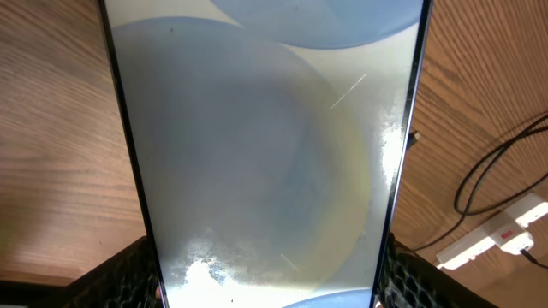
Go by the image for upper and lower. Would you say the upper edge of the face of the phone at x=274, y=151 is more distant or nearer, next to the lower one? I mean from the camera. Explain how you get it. Normal (right, down, forward): (0.01, 0.39, -0.92)
Result: Nearer.
